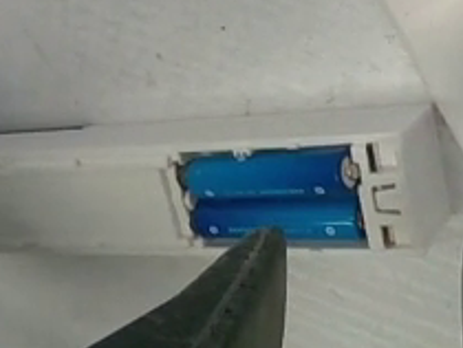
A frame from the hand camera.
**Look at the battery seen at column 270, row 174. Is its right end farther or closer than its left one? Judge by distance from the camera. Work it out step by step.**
Ends: right column 357, row 168; left column 180, row 181
Axis, left to right (right, down, forward): x=0.82, y=-0.06, z=-0.57
Result: closer

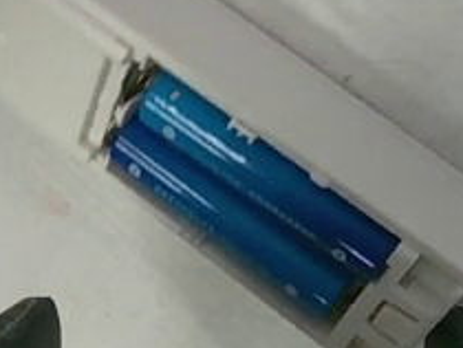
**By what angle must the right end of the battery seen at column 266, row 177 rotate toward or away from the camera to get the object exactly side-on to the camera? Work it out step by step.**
Ends: right column 386, row 265; left column 145, row 90
Axis, left to right (right, down, forward): x=0.80, y=0.58, z=-0.15
Result: turn it 7 degrees away from the camera

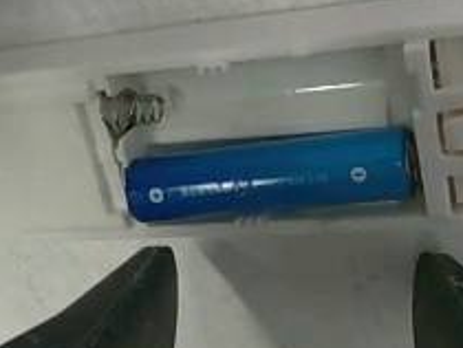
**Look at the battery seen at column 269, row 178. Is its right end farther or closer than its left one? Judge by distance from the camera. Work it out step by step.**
Ends: right column 411, row 161; left column 126, row 196
Axis, left to right (right, down, forward): x=0.93, y=-0.12, z=-0.34
Result: closer

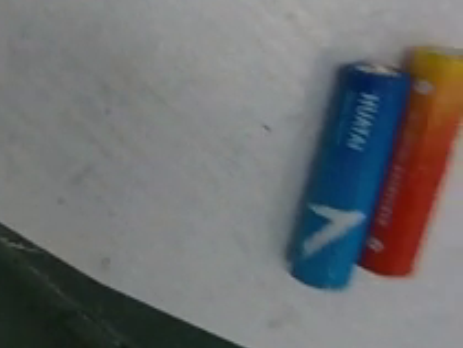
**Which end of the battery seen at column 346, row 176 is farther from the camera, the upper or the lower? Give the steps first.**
Ends: upper column 381, row 64; lower column 311, row 285
Axis, lower to upper (right, down, forward): x=0.23, y=-0.93, z=-0.30
Result: the lower end

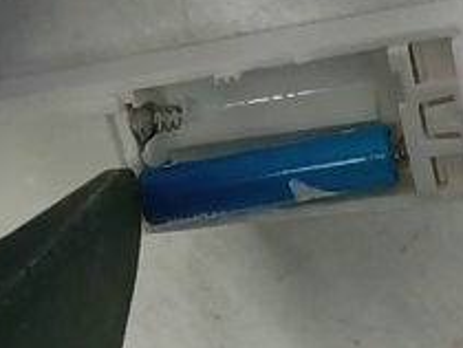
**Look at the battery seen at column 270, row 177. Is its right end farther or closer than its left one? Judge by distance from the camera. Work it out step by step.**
Ends: right column 396, row 156; left column 141, row 198
Axis, left to right (right, down, forward): x=0.95, y=-0.16, z=-0.26
Result: closer

